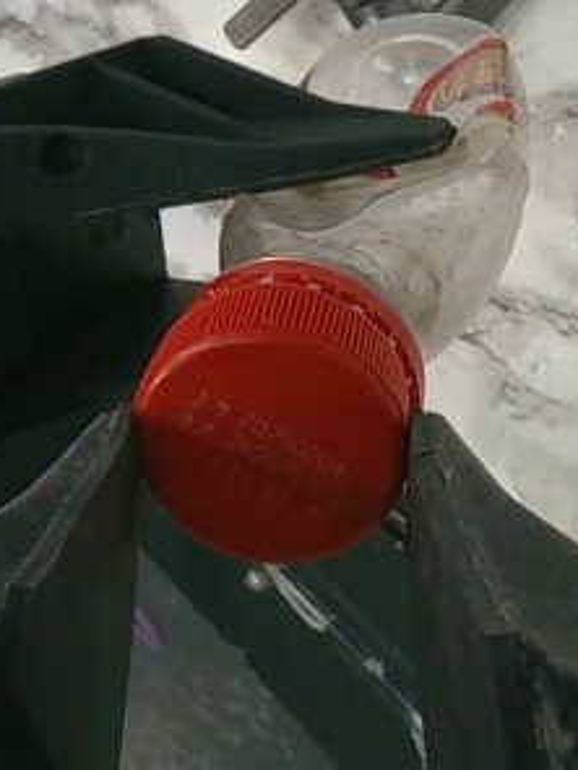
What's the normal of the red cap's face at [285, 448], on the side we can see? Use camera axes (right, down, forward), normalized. [-0.10, 0.44, -0.89]
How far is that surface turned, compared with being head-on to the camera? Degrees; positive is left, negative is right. 7
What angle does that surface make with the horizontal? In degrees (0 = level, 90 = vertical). 41°
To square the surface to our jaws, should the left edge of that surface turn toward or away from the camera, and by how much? Turn it 3° toward the camera
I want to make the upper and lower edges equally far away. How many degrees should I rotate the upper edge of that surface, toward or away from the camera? Turn it 30° away from the camera
